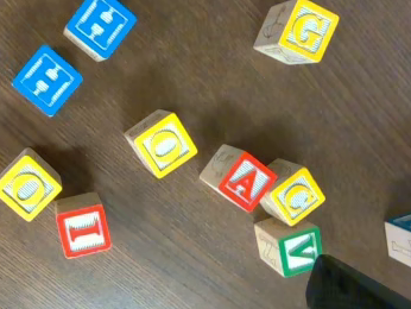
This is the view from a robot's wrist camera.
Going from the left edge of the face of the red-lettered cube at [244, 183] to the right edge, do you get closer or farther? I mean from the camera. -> Farther
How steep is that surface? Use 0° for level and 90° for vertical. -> 0°
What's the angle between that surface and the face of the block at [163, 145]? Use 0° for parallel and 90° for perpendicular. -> 1°
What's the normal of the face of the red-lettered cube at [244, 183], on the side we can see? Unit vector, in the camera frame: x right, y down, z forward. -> (0.38, 0.17, -0.91)
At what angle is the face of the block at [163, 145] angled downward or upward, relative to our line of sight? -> 9° down
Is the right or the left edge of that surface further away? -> Right
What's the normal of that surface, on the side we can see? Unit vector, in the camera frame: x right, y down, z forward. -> (0.38, 0.18, -0.91)
